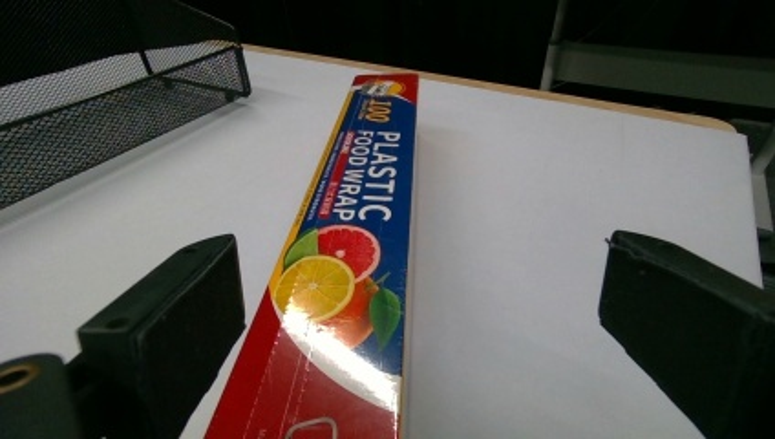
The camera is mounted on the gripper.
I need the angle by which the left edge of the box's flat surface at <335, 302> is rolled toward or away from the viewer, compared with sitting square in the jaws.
away by 2°

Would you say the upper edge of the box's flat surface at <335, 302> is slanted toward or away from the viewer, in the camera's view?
away

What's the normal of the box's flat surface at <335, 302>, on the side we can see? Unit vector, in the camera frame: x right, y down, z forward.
[-0.03, -0.78, -0.63]

